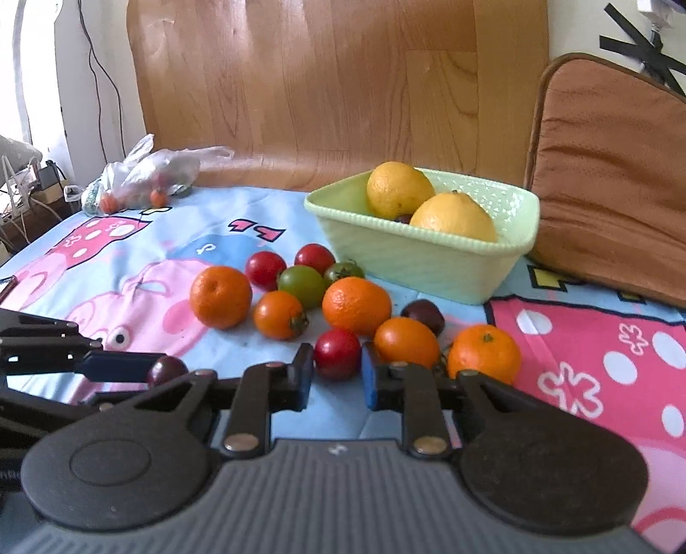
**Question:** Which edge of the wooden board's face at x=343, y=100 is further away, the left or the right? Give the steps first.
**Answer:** Normal (right, down, forward): (-0.42, 0.57, -0.71)
Result: left

